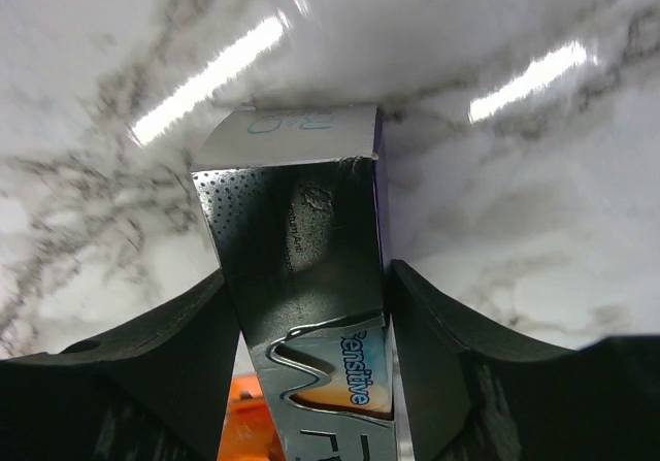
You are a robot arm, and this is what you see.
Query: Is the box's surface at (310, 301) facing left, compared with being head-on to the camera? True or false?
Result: True.
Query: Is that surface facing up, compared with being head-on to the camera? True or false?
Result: False.
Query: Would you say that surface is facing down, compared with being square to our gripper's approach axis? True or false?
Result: False.
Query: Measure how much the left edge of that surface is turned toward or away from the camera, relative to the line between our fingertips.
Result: 6 deg away from the camera.
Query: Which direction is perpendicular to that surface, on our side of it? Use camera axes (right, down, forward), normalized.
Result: [-0.11, 0.53, -0.84]
